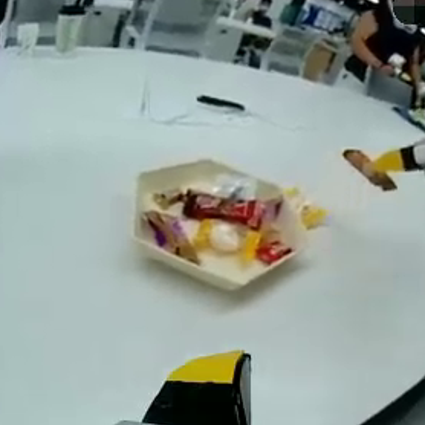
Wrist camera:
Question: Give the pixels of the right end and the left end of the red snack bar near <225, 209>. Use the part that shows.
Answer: <267, 216> and <184, 202>

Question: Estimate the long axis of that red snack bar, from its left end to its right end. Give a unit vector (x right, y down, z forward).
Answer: [0.99, 0.15, -0.06]

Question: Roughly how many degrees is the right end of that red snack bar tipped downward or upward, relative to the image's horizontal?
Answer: Downward by 9°

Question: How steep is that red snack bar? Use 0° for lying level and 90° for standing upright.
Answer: 5°

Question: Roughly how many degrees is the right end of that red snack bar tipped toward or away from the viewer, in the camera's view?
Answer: Toward the viewer by 1°

